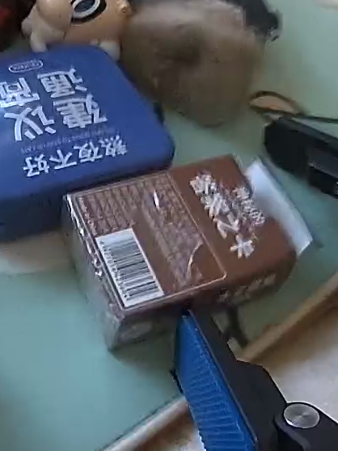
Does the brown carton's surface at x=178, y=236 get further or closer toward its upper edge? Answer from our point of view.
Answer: further
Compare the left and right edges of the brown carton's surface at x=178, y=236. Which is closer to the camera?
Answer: the left edge
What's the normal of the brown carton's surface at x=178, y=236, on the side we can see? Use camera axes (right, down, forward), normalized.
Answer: [0.20, -0.57, -0.80]
